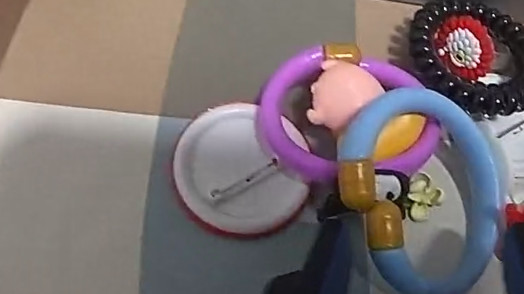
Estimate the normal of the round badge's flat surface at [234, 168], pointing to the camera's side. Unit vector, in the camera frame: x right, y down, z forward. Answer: [0.09, -0.43, -0.90]
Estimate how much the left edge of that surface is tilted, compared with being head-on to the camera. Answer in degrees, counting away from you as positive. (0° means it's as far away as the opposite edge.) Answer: -2
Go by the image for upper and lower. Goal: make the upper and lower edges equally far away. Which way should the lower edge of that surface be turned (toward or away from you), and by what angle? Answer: Turn it away from me by 23 degrees
